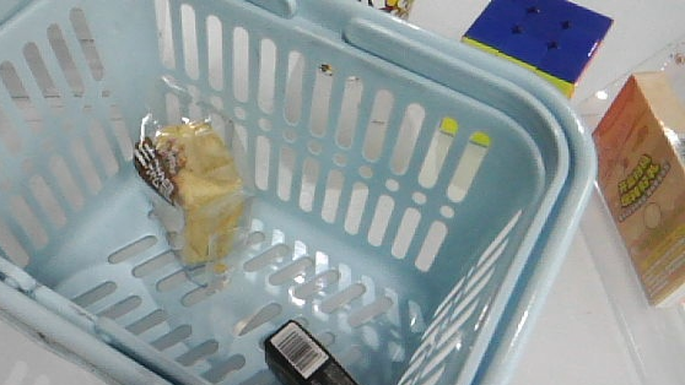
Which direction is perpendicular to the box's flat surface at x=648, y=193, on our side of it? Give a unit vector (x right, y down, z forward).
(-0.98, 0.04, -0.18)
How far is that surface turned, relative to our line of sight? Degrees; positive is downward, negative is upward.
1
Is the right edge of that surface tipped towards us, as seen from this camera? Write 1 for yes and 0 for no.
1
